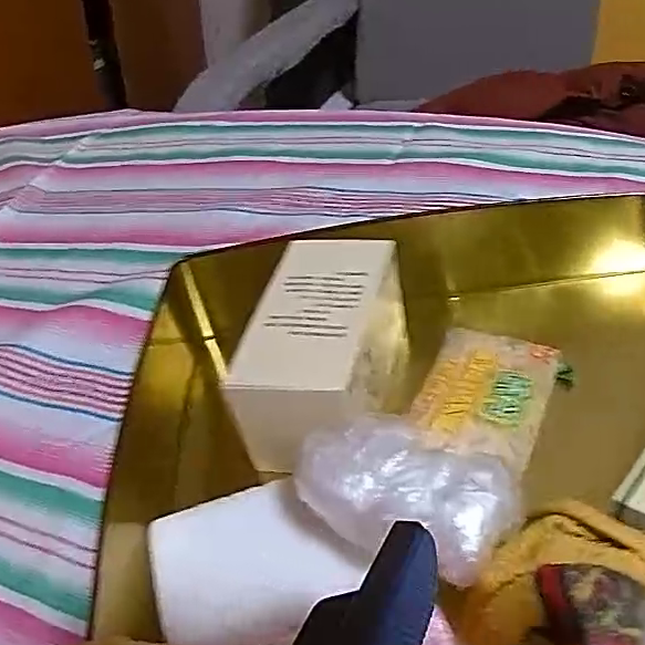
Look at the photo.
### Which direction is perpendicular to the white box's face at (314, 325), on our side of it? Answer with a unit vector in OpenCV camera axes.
[-0.16, -0.76, -0.63]

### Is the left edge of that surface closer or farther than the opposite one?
farther

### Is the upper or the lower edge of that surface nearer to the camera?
the lower edge

